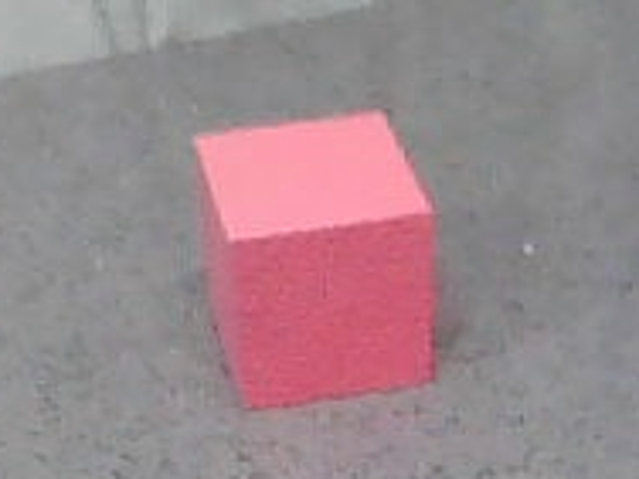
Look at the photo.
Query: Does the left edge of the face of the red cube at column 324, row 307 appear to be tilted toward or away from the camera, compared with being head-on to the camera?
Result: toward
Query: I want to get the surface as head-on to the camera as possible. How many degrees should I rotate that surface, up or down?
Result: turn it up by 34 degrees
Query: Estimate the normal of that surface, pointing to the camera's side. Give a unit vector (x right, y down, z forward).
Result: x=0.18, y=0.52, z=-0.84
